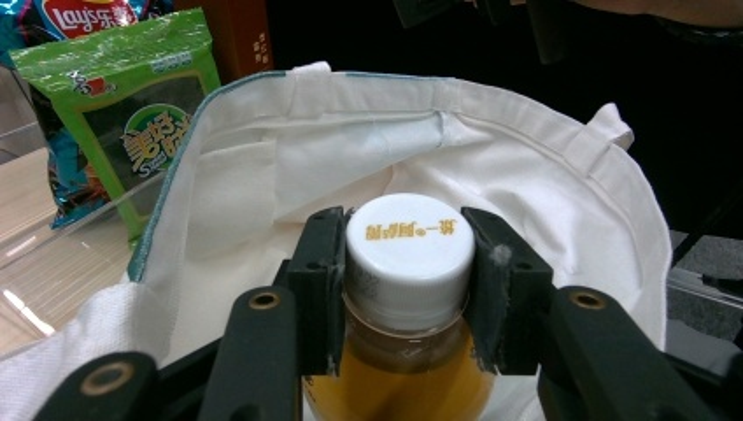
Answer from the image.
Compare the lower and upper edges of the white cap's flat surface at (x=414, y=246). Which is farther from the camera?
upper

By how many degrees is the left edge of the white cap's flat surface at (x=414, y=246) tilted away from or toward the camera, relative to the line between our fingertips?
toward by 1 degree

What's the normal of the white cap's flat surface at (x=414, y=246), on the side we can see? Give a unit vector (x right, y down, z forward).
x=0.02, y=-0.77, z=-0.63

